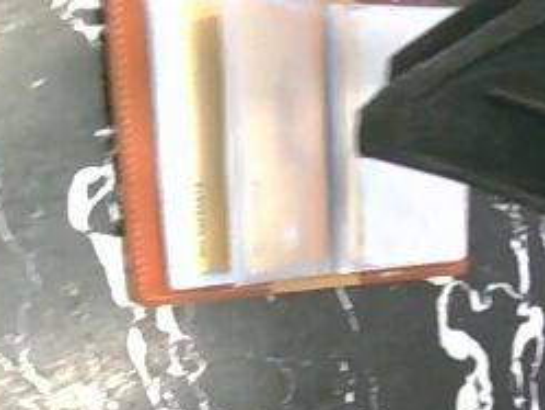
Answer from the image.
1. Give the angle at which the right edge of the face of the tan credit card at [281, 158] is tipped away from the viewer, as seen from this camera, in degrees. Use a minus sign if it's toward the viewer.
35
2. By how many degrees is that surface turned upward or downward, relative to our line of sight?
6 deg upward
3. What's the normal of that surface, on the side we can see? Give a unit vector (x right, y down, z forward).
[0.56, -0.06, -0.83]
